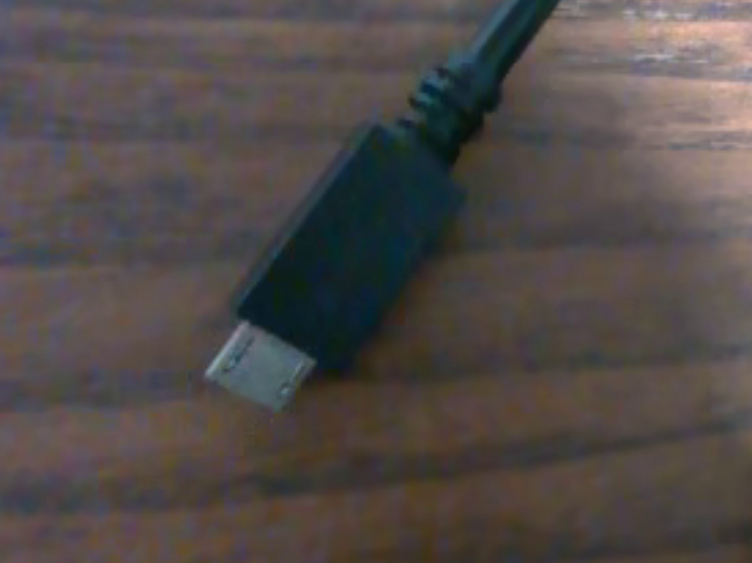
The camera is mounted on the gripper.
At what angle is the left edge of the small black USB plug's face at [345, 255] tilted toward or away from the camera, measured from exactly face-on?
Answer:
4 deg toward.
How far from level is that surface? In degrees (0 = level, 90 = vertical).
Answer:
12 deg.
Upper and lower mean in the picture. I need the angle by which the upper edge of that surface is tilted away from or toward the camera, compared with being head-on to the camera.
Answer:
2 deg away.
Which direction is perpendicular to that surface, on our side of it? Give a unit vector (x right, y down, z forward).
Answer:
x=0.09, y=-0.01, z=-1.00
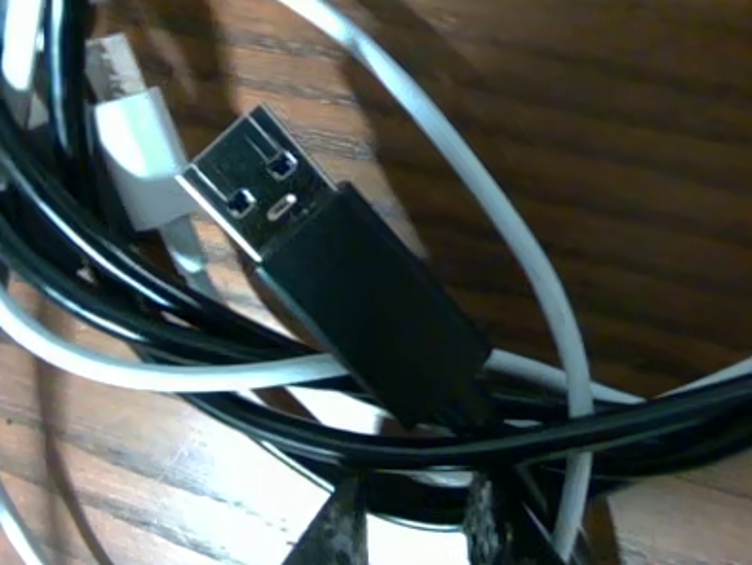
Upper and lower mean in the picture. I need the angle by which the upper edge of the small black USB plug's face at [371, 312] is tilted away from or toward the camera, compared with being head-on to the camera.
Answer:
7 deg toward.
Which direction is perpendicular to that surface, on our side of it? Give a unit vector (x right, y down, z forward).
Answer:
x=0.08, y=0.08, z=-0.99
